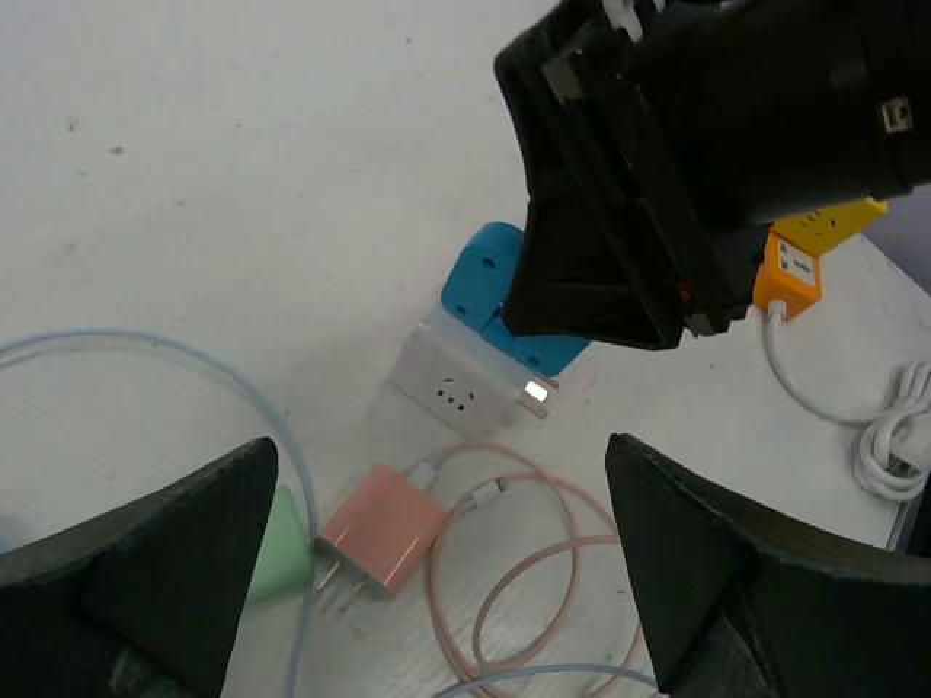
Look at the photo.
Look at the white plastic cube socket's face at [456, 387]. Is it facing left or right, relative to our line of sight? Left
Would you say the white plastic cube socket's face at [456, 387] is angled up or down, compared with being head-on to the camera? Down
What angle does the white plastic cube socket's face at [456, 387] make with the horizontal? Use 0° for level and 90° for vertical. 88 deg
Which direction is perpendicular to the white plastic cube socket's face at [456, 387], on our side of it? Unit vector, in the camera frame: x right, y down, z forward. x=-0.47, y=0.65, z=-0.60
